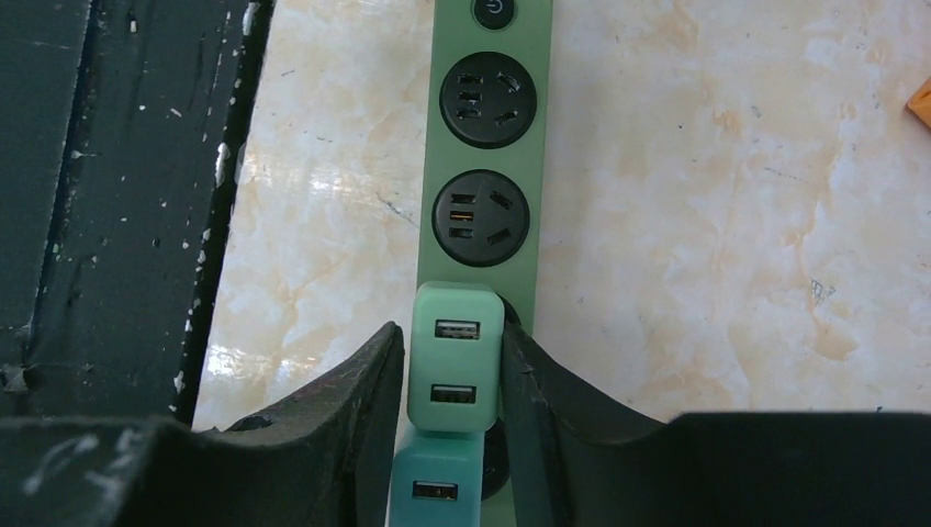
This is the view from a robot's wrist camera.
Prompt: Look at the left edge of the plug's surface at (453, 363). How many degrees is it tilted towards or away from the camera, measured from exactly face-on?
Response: 1 deg towards.

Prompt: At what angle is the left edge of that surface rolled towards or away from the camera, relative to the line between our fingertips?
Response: 2 deg towards.

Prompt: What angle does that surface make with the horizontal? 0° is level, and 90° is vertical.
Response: 2 deg.

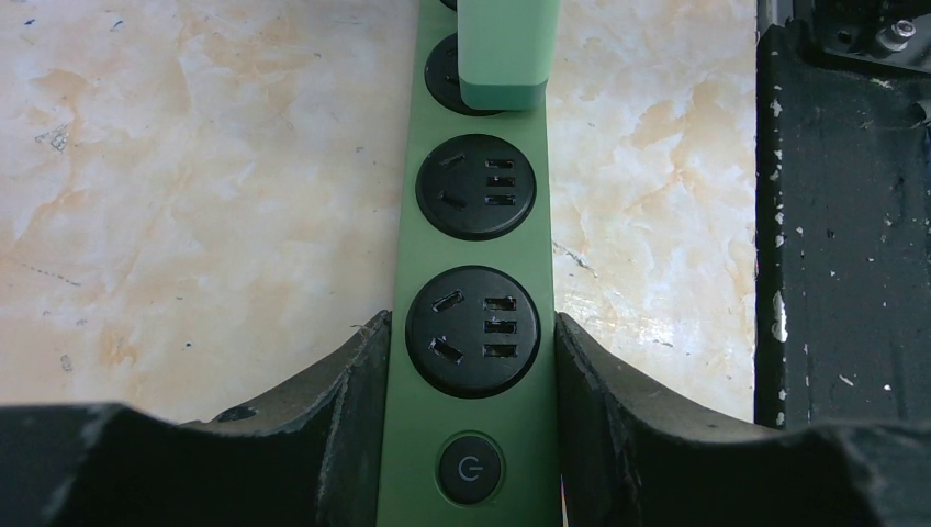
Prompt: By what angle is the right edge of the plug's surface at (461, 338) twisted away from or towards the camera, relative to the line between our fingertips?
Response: 0 deg.

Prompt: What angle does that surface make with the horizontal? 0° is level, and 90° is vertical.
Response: 5 deg.

